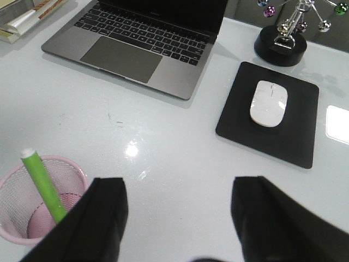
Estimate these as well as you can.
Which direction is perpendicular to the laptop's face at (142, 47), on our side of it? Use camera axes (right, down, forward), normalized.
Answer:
x=0.11, y=-0.56, z=-0.82
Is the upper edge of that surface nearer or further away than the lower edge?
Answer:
Further away.
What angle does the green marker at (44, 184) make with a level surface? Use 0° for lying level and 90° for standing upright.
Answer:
58 deg.
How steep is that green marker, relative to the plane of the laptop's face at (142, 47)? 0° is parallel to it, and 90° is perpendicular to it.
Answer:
59 deg.
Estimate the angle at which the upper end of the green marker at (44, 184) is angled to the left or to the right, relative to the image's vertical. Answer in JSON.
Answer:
{"direction": "left", "degrees": 27}
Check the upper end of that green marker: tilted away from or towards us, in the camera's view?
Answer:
Towards.
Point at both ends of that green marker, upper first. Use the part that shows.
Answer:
(25, 148) and (62, 220)
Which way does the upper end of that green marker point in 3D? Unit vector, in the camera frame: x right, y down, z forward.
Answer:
x=-0.17, y=-0.86, z=-0.48
